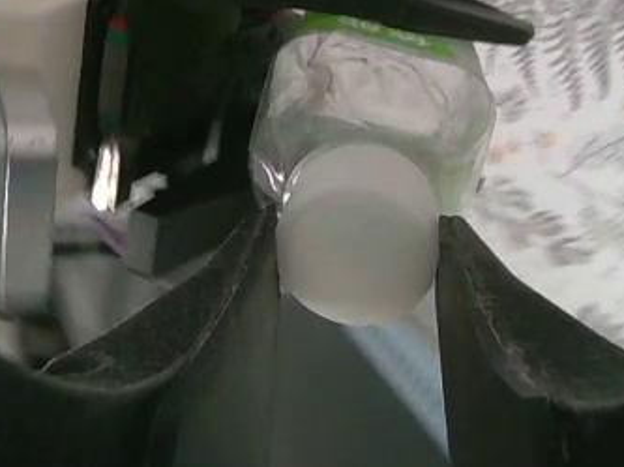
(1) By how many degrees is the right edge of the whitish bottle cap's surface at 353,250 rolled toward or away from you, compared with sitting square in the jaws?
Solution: Away by 1 deg.
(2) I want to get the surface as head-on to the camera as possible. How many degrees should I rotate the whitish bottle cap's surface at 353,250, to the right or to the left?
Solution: Turn it right by 1 deg.
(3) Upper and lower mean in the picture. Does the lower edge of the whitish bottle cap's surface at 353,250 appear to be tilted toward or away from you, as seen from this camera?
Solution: Away.
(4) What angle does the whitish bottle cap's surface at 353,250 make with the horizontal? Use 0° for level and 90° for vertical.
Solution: 55 deg.
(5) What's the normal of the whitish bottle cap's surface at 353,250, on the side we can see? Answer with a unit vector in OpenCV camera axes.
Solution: [-0.06, 0.41, -0.91]
